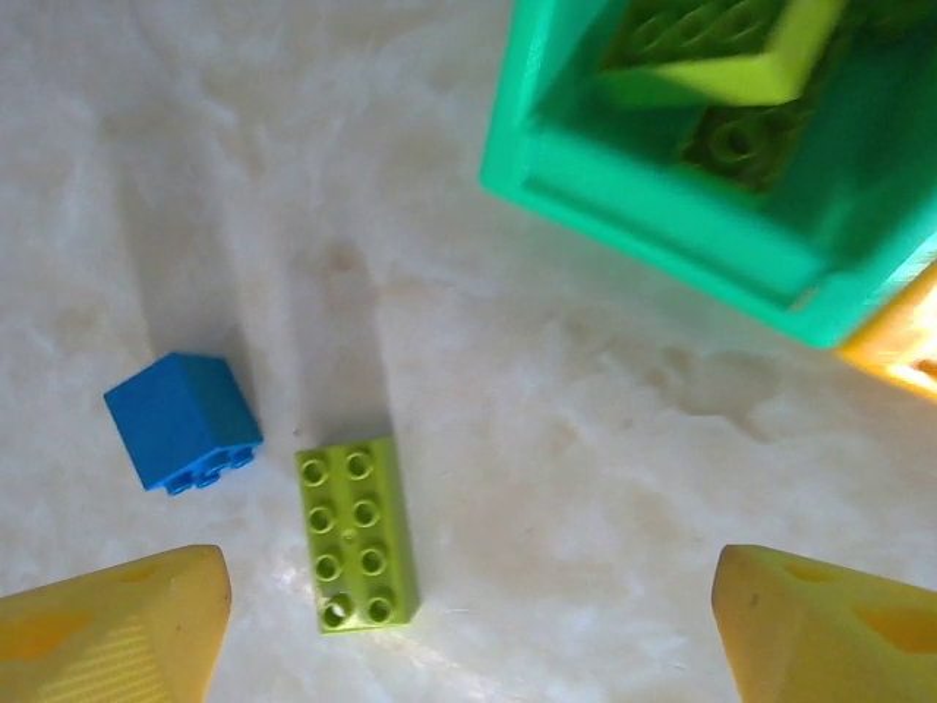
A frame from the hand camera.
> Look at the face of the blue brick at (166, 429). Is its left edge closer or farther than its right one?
farther
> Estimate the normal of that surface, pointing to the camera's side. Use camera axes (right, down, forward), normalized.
(-0.17, -0.09, -0.98)
